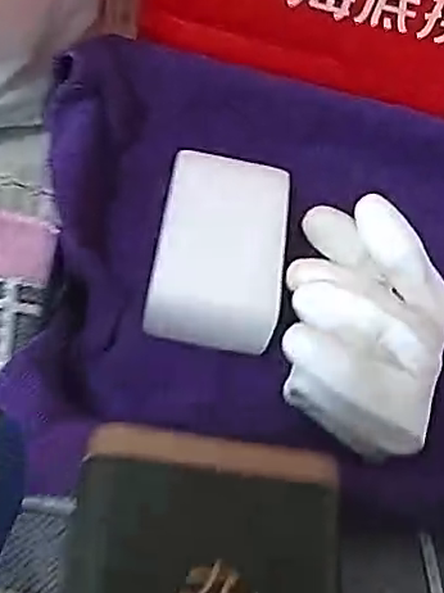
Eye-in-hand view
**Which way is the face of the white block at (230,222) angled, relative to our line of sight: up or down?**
Up.

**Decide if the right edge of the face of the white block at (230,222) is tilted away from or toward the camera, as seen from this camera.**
Away from the camera.

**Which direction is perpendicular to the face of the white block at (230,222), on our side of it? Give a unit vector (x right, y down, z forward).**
(0.19, -0.56, -0.81)

